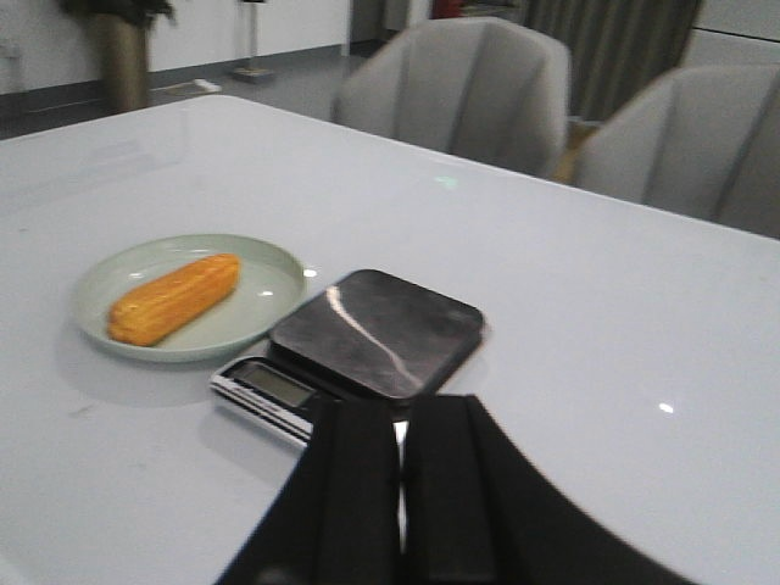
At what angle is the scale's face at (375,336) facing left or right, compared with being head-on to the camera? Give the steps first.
Normal (right, down, forward): (0.08, -0.84, -0.54)
Result: right by 6°
